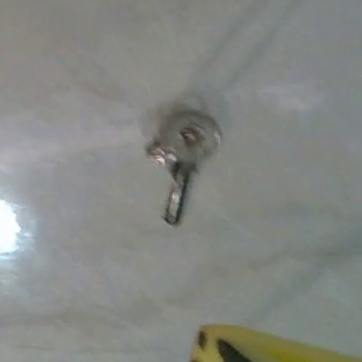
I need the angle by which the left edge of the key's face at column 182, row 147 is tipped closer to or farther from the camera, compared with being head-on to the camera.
7° closer to the camera.
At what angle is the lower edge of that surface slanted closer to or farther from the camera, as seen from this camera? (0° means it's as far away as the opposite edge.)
24° farther from the camera.
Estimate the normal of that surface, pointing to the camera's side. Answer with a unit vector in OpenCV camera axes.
[0.11, 0.45, -0.88]
